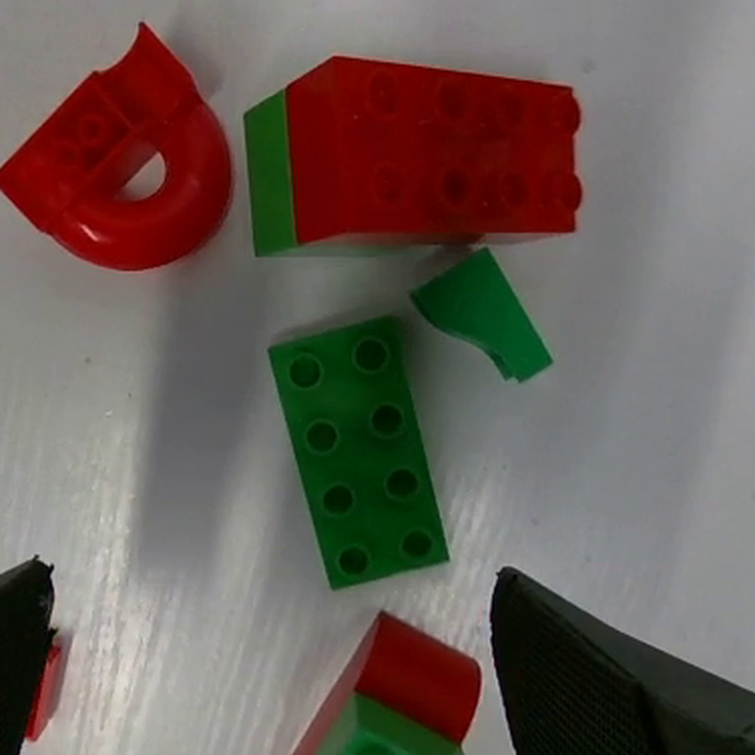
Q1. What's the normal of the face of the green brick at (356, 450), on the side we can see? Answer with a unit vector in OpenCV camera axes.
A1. [0.08, 0.00, -1.00]

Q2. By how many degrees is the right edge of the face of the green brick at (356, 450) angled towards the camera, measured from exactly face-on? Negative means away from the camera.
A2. -3

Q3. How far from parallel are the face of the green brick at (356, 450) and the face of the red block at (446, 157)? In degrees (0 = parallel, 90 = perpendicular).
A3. 27 degrees

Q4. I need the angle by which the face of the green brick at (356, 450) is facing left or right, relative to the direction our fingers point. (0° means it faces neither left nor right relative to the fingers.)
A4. 1 degree left

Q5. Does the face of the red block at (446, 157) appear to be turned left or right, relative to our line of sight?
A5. right

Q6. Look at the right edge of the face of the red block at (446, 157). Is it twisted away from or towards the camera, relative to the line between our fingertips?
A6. away from the camera

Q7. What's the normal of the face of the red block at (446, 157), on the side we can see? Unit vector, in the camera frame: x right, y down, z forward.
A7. [0.52, 0.05, -0.85]

